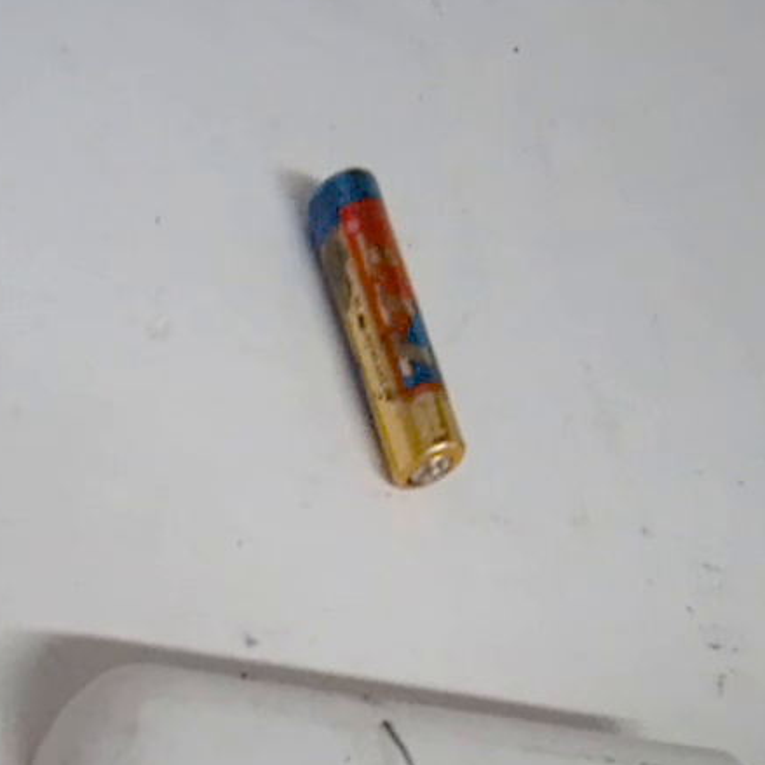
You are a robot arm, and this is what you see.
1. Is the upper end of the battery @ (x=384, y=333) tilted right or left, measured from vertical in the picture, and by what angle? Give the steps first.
Ends: upper (x=333, y=175); lower (x=432, y=481)
Result: Left by 18°
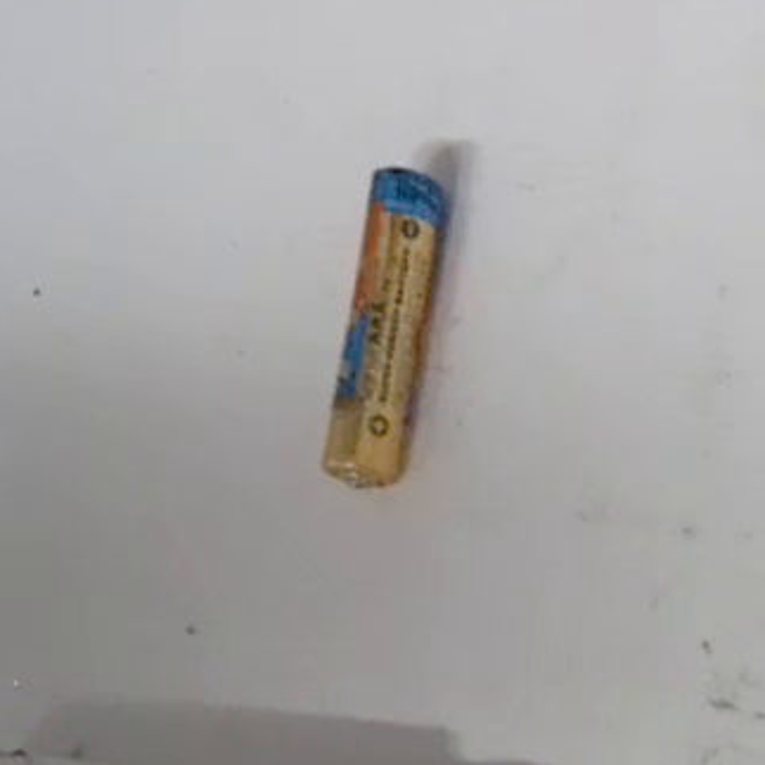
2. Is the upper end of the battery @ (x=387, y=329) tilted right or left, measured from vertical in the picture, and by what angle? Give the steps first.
Ends: upper (x=412, y=169); lower (x=363, y=487)
Result: Right by 9°
